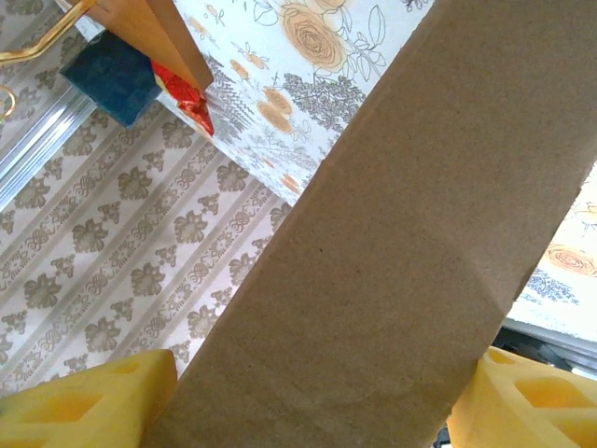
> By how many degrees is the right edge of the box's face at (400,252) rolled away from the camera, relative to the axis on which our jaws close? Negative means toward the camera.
7
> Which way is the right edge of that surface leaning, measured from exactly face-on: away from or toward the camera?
Away from the camera.
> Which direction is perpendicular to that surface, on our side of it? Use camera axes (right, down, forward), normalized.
(0.11, 0.03, -0.99)
